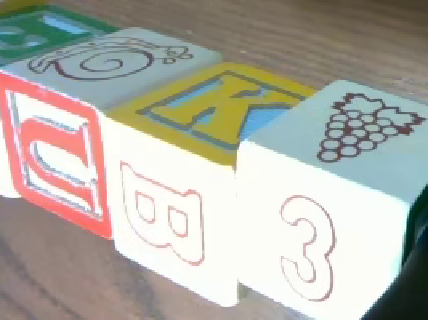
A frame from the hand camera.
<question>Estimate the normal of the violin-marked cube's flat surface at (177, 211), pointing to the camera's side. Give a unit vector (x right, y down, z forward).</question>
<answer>[-0.67, 0.42, -0.61]</answer>
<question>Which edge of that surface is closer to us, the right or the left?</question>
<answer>Right</answer>
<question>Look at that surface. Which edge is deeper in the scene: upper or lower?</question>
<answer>Lower</answer>
